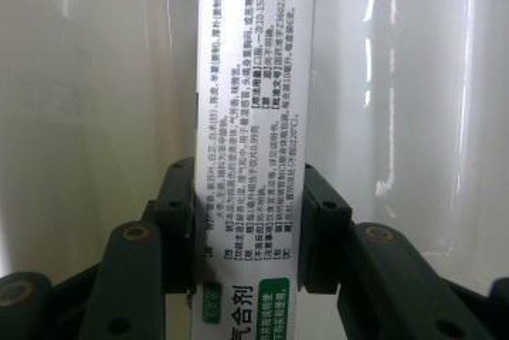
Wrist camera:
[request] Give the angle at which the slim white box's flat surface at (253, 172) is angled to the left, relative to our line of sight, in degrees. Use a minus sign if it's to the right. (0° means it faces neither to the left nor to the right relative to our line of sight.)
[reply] -8
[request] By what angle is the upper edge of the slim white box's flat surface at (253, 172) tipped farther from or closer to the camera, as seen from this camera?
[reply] closer to the camera by 6 degrees
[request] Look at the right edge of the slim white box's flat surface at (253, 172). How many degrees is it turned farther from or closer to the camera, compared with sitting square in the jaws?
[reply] closer to the camera by 1 degree
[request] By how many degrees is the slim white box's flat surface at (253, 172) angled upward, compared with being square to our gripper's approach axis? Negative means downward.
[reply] 13
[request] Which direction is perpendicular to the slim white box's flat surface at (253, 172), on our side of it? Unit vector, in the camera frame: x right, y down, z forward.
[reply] [0.14, 0.09, -0.99]
